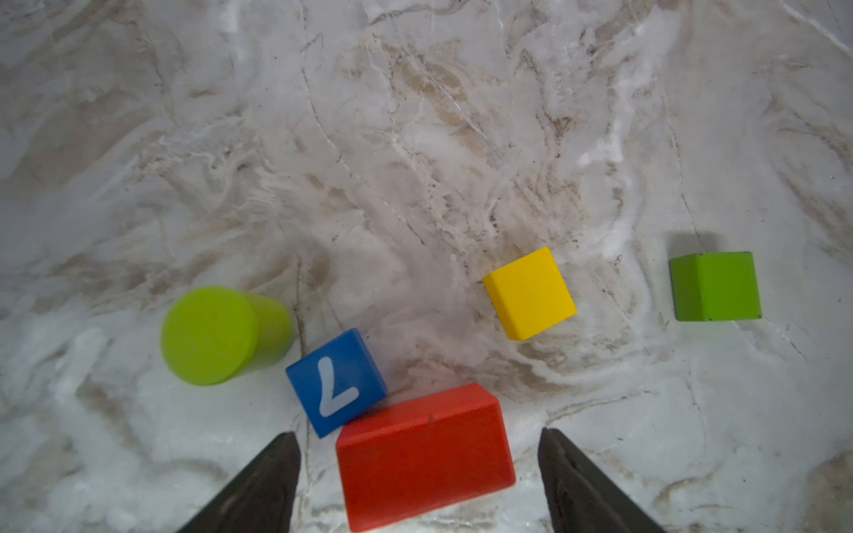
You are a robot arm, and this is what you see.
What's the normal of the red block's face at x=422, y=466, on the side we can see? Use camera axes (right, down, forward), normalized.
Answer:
(0.10, -0.10, -0.99)
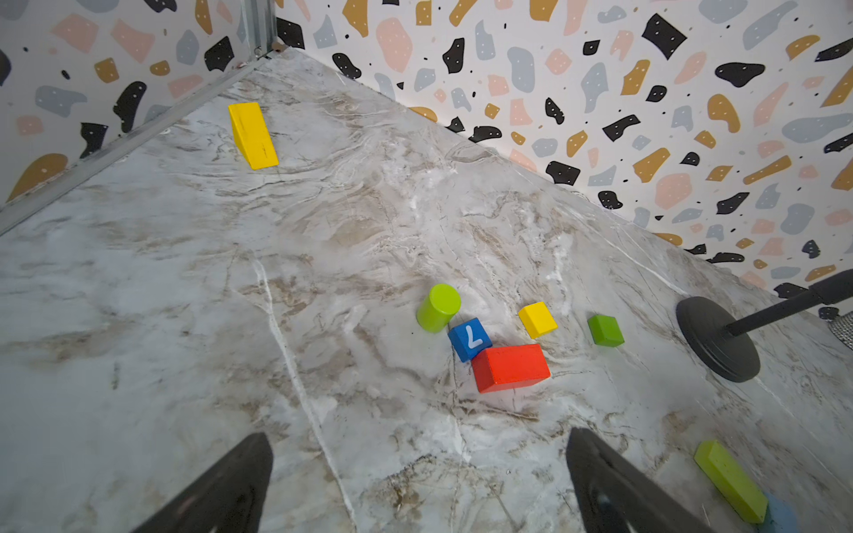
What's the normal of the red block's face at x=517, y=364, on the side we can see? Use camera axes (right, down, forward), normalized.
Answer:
(0.32, -0.53, -0.78)
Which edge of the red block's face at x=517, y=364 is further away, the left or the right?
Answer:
the right edge
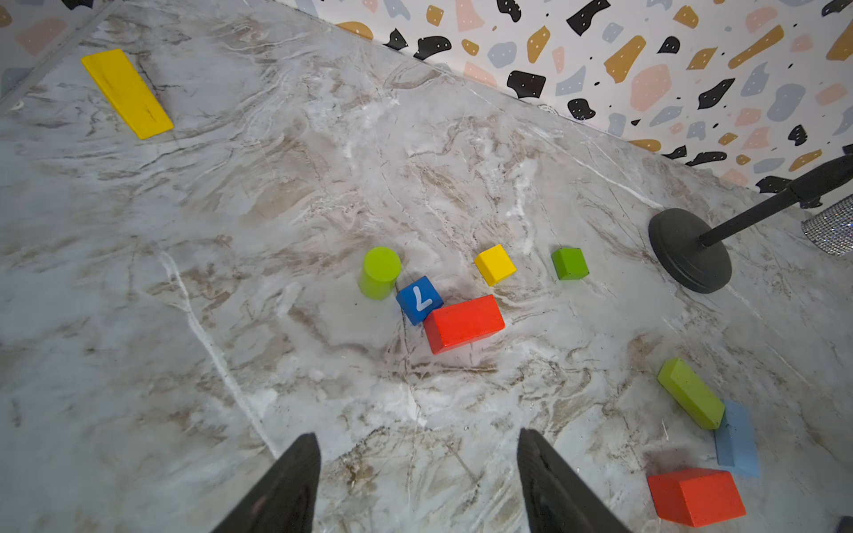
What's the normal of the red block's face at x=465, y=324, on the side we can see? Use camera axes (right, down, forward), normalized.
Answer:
(0.28, -0.41, -0.87)
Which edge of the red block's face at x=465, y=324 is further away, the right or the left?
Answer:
the right edge
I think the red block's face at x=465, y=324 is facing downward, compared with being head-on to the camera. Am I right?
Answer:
nope
